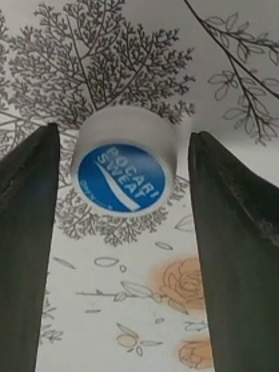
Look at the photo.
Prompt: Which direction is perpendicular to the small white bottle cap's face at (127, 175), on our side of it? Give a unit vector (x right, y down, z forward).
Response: (-0.01, 0.66, -0.75)

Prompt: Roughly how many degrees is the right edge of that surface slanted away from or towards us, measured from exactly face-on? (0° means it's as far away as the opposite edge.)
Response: towards by 2 degrees

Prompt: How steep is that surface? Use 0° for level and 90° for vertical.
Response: 5 degrees

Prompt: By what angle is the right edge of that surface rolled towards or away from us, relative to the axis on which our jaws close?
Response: towards by 1 degree

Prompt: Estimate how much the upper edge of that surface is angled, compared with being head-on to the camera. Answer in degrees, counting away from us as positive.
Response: -40

